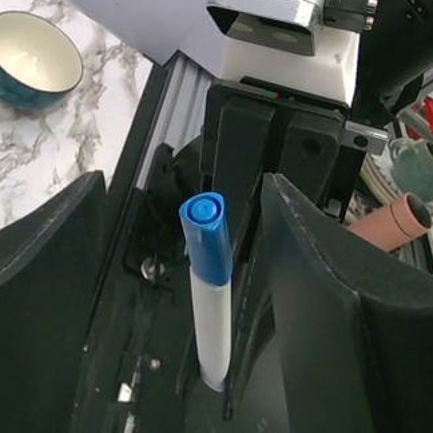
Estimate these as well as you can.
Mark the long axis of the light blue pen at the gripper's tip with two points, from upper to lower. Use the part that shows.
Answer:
<203, 193> and <218, 391>
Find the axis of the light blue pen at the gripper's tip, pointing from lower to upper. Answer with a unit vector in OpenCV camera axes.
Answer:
[-0.03, -0.59, -0.81]
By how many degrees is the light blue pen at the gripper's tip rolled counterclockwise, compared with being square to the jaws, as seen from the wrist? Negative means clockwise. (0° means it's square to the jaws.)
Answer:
2
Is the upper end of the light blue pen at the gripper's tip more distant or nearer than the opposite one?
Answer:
Nearer
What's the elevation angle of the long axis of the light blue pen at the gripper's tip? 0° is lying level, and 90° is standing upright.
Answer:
49°
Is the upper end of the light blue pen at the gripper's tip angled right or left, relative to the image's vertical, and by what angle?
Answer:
4° left
